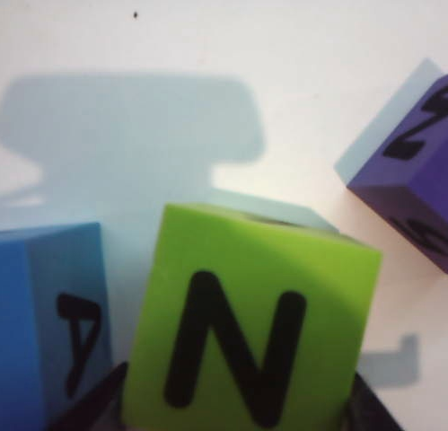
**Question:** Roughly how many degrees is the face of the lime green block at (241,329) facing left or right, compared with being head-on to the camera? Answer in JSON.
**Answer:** {"direction": "left", "degrees": 2}

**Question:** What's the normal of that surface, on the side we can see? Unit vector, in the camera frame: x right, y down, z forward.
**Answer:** x=-0.09, y=-0.03, z=-1.00

